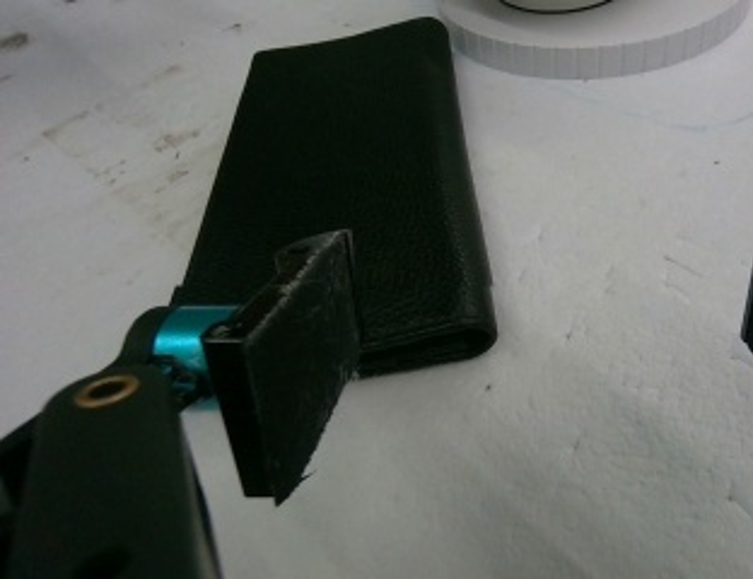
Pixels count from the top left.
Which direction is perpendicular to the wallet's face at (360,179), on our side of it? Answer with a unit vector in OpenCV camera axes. [-0.31, -0.62, -0.73]
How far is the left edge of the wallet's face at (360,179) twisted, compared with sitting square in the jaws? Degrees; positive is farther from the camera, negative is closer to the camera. 7
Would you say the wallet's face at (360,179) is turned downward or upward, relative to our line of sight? Up
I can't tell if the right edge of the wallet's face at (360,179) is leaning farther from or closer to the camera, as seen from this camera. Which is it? Closer
